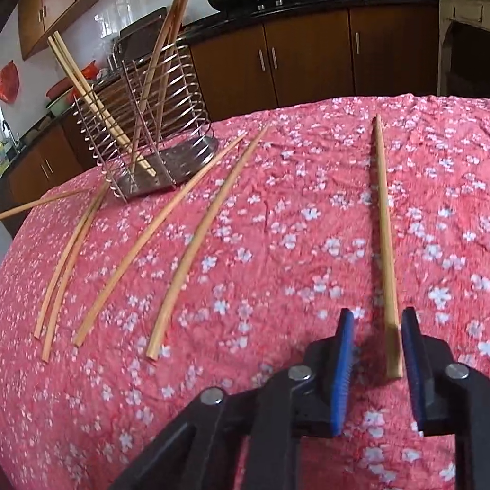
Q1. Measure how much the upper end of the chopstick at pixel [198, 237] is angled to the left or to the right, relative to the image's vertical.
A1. 27 degrees to the right.

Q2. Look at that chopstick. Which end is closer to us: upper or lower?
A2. The lower end.

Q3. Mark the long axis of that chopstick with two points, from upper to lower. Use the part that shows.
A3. [267, 125] and [150, 358]

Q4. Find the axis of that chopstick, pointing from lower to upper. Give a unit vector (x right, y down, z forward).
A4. (0.30, -0.75, 0.59)

